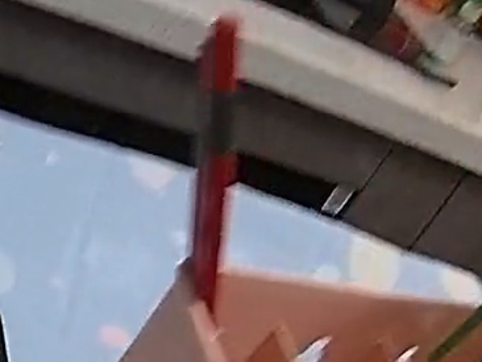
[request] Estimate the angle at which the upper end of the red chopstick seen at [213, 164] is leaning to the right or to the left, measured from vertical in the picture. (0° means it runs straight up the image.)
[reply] 4 deg right
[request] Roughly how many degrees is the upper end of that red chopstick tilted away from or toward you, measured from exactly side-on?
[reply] 29 deg toward
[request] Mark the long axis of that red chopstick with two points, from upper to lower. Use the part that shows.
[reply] [220, 16] and [200, 311]
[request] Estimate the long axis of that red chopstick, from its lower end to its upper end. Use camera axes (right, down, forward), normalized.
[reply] [0.08, -0.87, -0.48]
